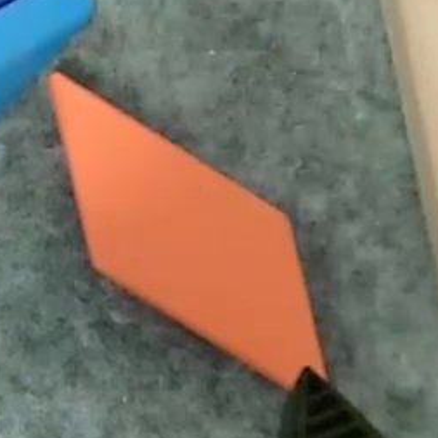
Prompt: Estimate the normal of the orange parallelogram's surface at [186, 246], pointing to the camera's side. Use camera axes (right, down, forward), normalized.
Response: [0.15, -0.06, -0.99]

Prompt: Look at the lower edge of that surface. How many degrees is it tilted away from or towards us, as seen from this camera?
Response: 1 degree towards

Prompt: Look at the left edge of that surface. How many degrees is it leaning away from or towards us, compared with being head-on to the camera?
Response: 7 degrees towards

